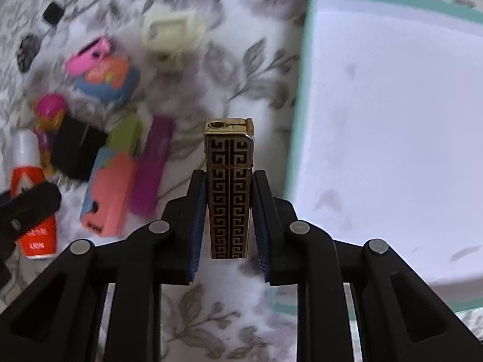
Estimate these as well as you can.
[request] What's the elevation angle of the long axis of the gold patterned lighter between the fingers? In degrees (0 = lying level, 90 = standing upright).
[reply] 42 degrees
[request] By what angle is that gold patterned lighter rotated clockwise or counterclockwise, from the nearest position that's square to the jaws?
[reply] 0 degrees
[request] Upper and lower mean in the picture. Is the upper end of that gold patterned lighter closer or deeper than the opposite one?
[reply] closer
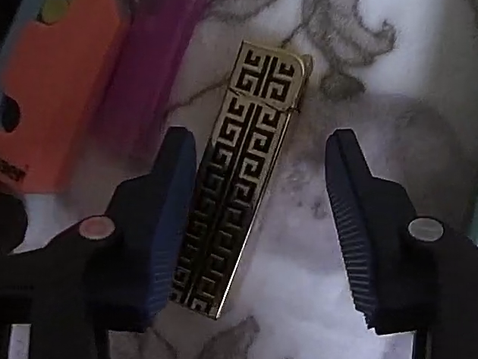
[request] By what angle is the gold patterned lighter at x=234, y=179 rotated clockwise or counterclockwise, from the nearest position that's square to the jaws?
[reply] 20 degrees CW
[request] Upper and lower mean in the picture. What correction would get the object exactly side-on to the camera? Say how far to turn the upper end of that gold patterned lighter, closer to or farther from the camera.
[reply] turn it 7 degrees farther from the camera
